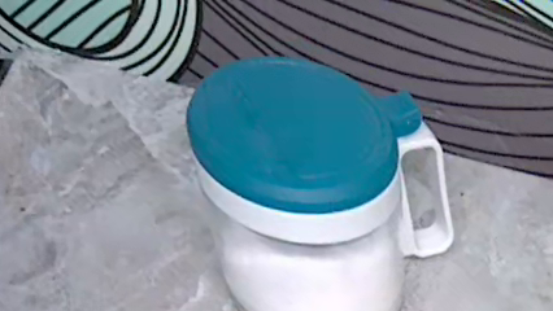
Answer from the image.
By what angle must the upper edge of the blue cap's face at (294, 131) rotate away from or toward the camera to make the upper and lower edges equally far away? turn it 53° toward the camera
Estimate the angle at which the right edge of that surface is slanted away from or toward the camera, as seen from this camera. 5° toward the camera
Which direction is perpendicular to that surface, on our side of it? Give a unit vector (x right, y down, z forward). [-0.07, -0.78, -0.62]
